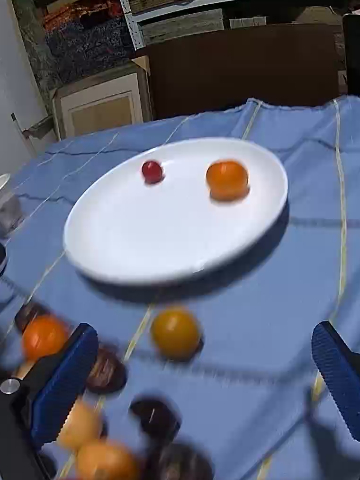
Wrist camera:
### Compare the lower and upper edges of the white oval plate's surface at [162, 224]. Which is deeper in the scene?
the upper edge

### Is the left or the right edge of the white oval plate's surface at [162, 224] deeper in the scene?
the left edge

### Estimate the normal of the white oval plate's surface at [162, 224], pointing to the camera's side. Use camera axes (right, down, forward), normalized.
(-0.26, -0.71, -0.65)

